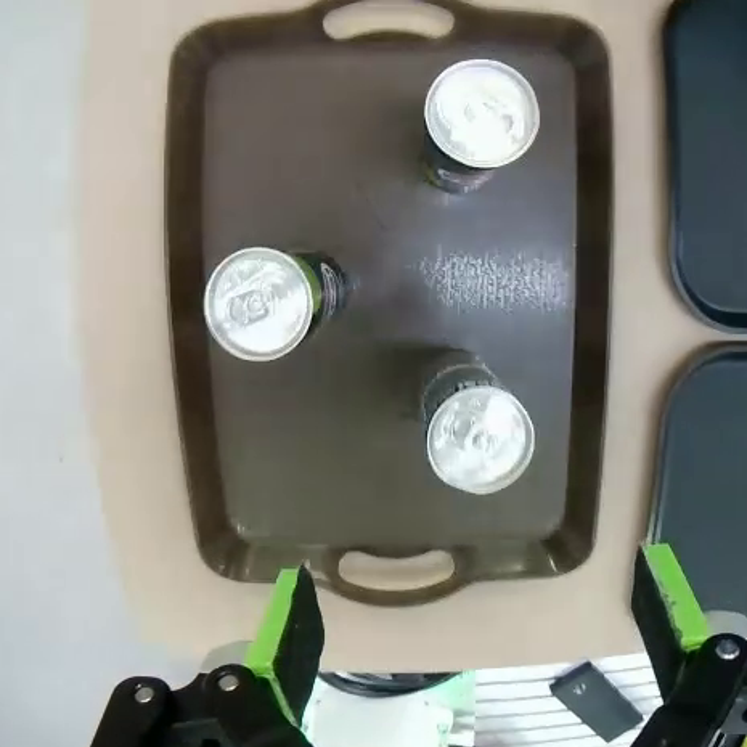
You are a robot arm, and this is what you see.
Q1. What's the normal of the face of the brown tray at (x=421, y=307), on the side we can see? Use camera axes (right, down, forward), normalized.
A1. [-0.06, 0.21, -0.98]

